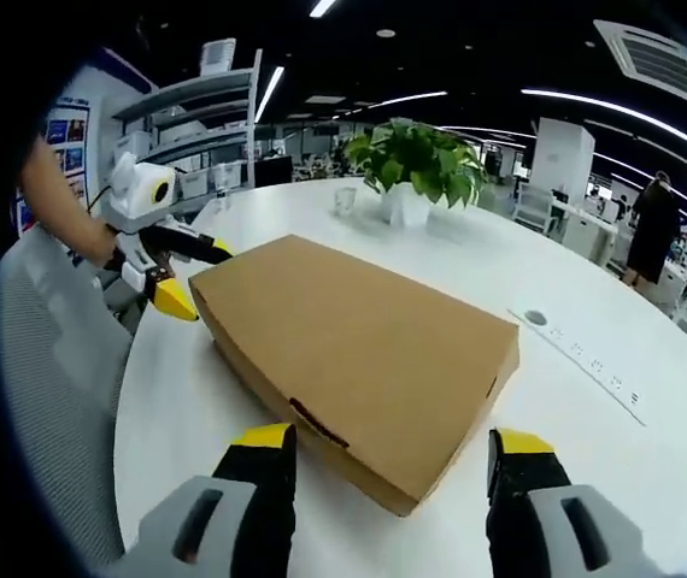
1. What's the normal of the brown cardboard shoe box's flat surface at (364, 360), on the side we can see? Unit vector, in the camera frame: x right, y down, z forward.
x=-0.05, y=-0.86, z=-0.51
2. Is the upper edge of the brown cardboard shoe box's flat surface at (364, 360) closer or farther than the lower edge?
farther
